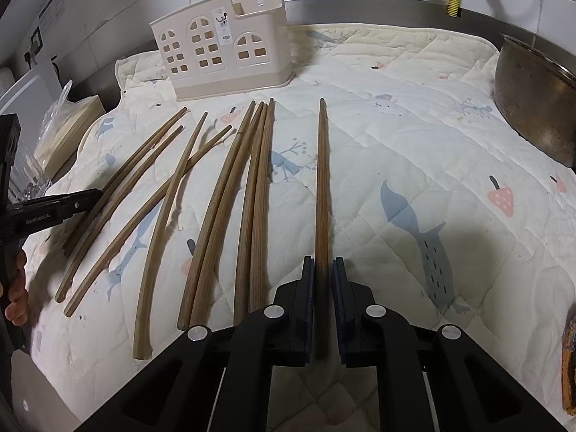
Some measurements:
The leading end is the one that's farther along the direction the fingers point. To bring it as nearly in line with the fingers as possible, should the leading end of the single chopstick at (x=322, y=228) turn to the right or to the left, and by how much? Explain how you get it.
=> Ends: upper (x=323, y=98); lower (x=321, y=358)
Axis, lower to upper (right, down, forward): [0.09, -0.79, 0.60]
Fingers: [0.12, -0.31, 0.94]
Result: turn it 1° left
